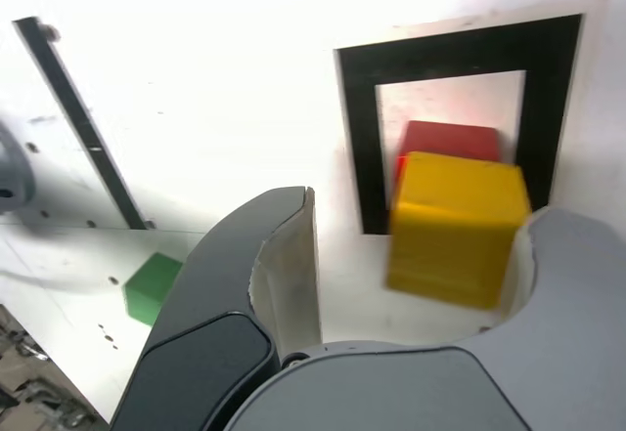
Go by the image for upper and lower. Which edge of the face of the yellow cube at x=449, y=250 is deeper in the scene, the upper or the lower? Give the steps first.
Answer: Normal (right, down, forward): x=-0.36, y=0.50, z=-0.78
Result: Lower
